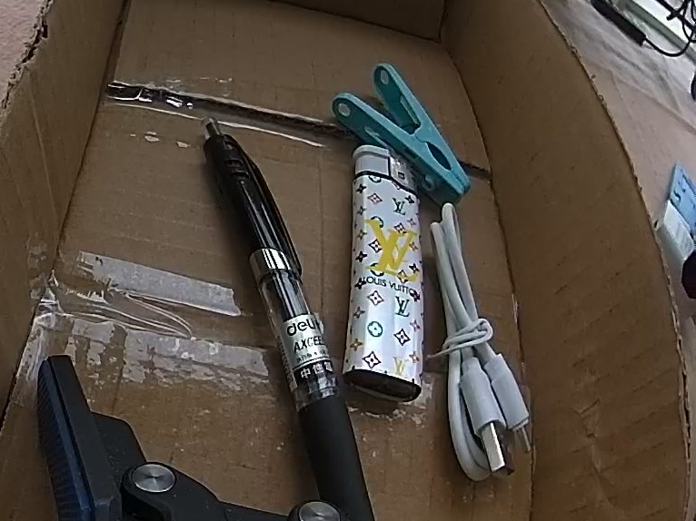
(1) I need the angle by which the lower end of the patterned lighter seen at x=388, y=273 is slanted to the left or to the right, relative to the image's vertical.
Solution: Left by 1 degree.
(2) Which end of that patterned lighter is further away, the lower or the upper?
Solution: Upper.
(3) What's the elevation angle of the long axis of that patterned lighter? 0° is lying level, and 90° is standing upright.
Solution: 4 degrees.
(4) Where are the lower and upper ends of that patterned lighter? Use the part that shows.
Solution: x=379, y=401 and x=383, y=144
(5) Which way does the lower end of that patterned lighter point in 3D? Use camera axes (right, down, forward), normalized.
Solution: [-0.05, 0.77, -0.64]
